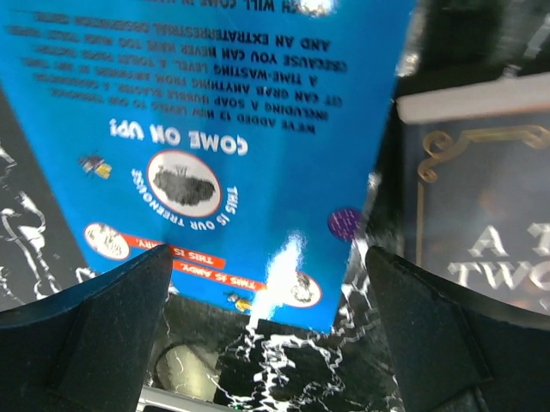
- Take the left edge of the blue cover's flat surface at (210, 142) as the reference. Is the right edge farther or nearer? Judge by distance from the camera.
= Nearer.
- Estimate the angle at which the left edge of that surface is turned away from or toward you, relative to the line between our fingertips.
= Away from me by 14 degrees.
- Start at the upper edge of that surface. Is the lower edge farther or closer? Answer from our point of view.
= Farther.
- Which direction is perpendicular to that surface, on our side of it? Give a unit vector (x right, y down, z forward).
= x=-0.25, y=0.59, z=-0.77
